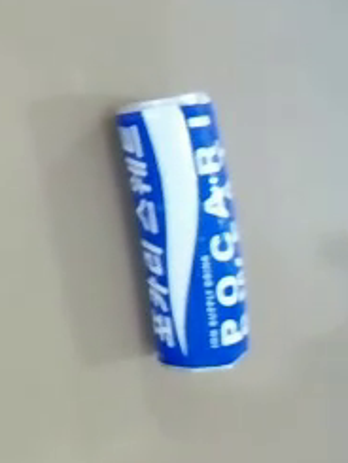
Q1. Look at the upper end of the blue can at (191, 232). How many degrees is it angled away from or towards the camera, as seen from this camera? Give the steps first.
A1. Ends: upper (167, 97); lower (204, 368)
Axis, lower to upper (right, down, forward): [-0.11, -0.98, -0.15]
Result: towards by 9°

